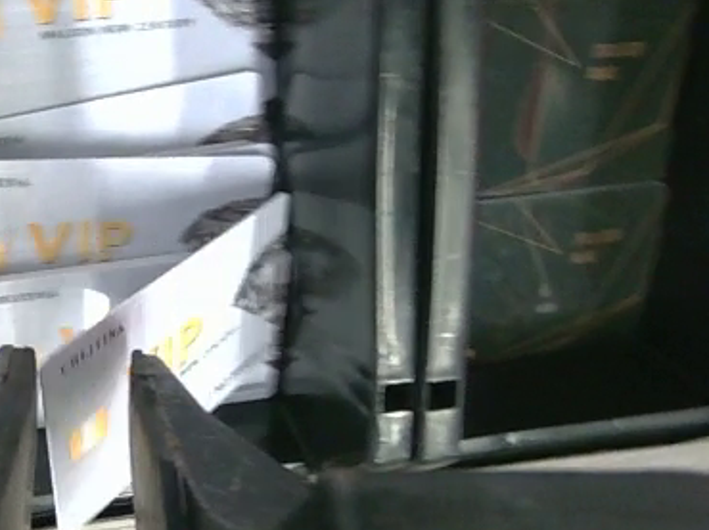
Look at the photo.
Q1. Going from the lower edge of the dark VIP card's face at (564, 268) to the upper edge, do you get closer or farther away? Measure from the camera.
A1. closer

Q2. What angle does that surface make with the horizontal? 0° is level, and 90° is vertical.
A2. 1 deg

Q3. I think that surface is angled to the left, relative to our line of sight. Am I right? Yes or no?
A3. no

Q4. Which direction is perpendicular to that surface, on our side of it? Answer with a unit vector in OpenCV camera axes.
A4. x=0.35, y=0.27, z=-0.90

